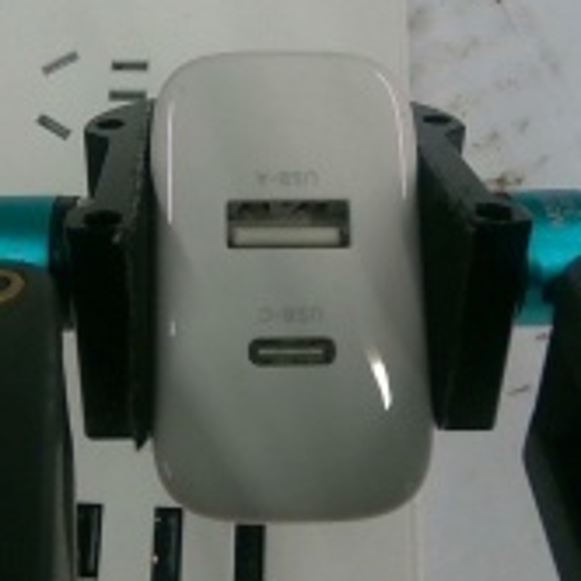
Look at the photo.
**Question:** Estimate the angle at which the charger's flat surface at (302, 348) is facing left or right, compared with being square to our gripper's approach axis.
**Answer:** Left by 4°.

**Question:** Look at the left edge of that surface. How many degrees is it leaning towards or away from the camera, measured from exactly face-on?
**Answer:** Towards by 4°.

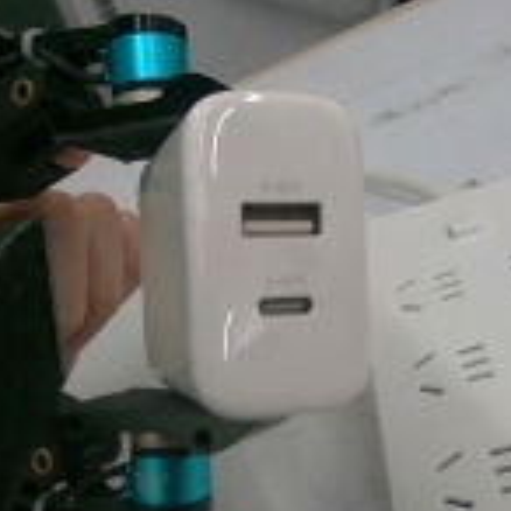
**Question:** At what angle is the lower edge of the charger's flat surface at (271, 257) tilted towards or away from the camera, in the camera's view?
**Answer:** Towards by 4°.

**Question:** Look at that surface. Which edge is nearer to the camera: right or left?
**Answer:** Left.

